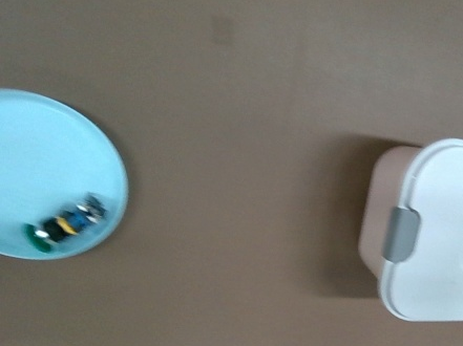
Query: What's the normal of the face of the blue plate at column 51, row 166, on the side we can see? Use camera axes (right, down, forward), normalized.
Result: (0.11, 0.17, -0.98)
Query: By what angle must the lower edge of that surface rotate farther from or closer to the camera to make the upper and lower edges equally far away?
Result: Turn it closer to the camera by 10°.
